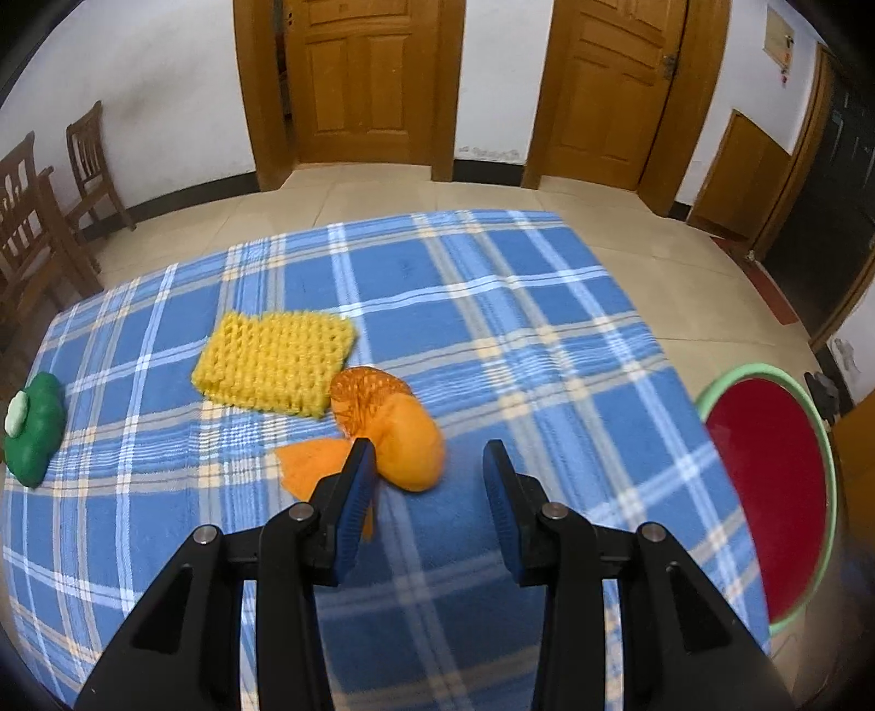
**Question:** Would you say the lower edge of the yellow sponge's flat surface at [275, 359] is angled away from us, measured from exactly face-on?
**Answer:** No

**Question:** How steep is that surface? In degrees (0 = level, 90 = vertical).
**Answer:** 2°

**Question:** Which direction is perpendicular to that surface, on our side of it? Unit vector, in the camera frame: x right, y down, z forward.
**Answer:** x=0.09, y=-0.58, z=-0.81

